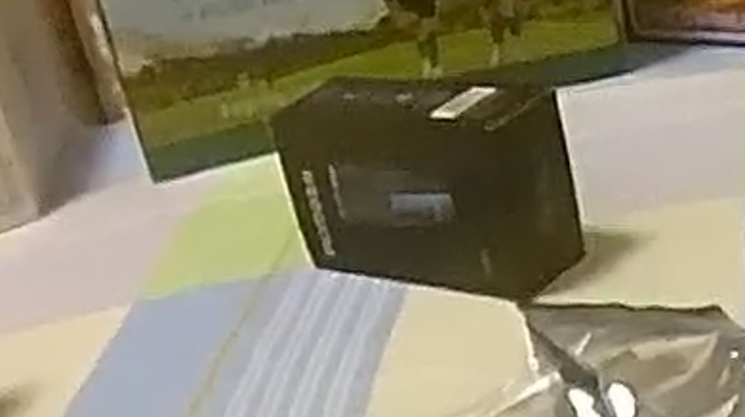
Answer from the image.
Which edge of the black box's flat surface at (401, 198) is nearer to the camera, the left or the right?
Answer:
right
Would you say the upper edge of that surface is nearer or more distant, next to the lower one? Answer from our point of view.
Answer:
nearer
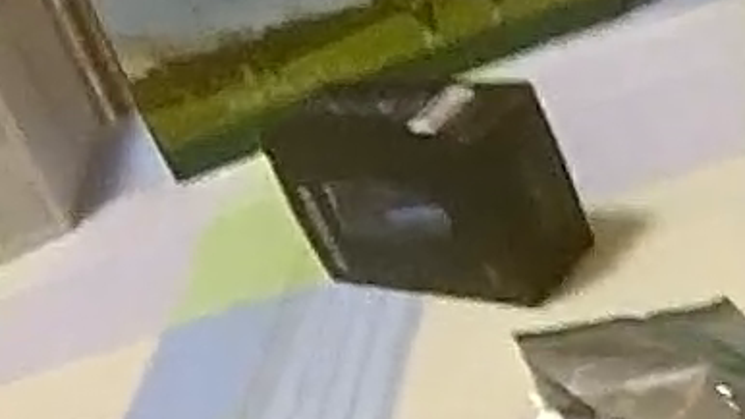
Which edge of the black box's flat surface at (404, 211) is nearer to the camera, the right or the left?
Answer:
right
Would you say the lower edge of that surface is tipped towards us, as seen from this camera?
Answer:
nope
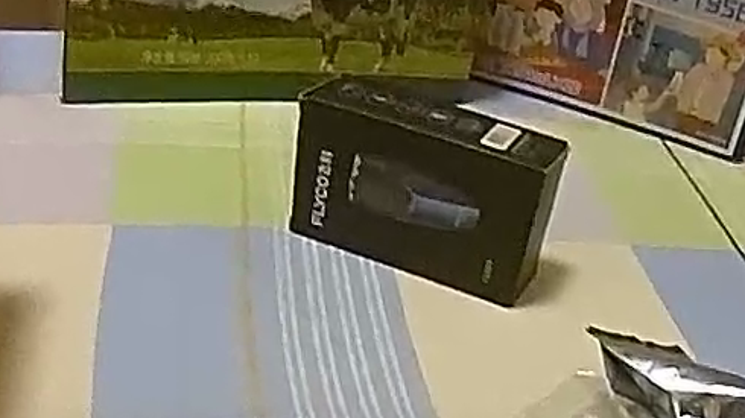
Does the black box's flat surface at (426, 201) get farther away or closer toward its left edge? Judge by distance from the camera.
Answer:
farther away
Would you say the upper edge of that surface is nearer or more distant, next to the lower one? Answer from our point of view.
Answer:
nearer
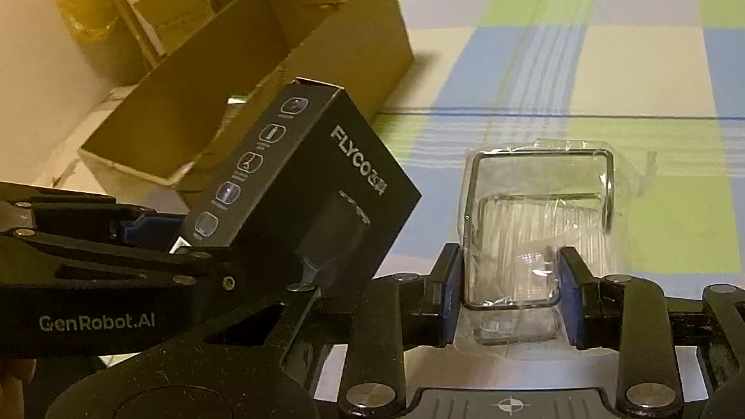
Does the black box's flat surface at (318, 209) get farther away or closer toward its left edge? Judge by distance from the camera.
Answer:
closer
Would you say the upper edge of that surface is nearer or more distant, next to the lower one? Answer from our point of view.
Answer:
nearer
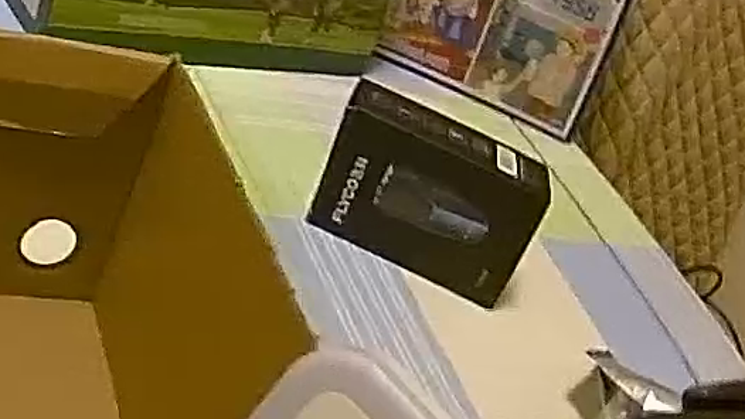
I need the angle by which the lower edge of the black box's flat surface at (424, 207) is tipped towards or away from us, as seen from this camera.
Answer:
away by 27 degrees
